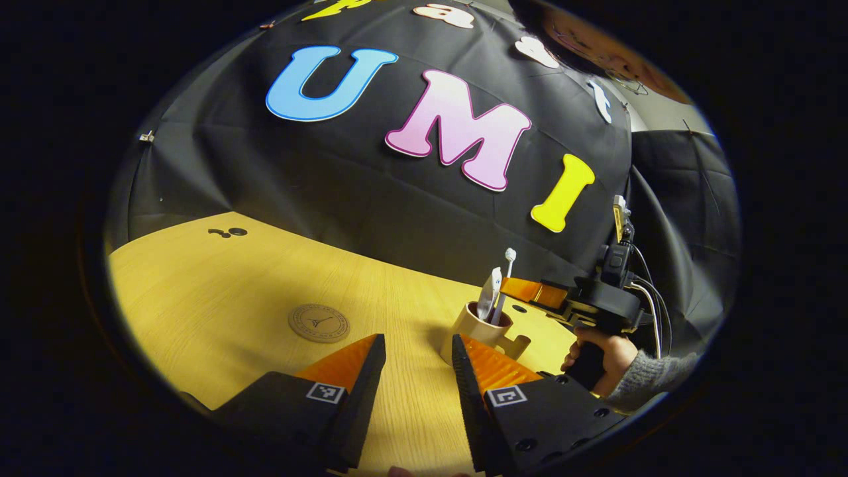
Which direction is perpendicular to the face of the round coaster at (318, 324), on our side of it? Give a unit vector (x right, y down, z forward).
(0.38, -0.91, -0.15)
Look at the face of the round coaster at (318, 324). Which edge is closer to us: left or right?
The left edge.
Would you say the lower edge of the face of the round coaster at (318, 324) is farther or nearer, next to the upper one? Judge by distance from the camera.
Nearer.
